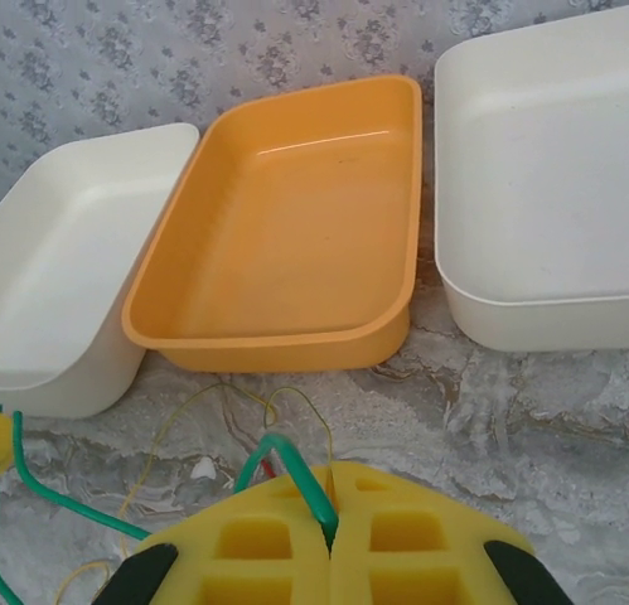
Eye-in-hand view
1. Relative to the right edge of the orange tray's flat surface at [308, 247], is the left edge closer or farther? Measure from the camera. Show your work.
Normal (right, down, forward): [-0.29, -0.60, -0.75]
Result: Farther.
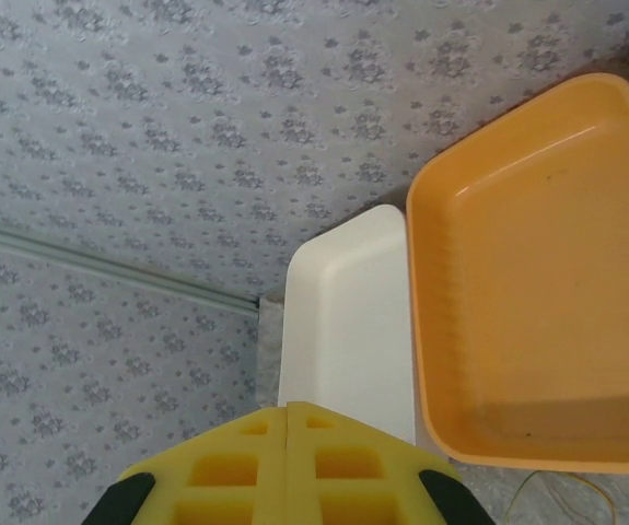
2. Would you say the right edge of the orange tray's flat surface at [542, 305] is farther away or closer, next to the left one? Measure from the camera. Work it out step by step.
Normal (right, down, forward): [-0.77, -0.27, -0.58]
Result: Closer.
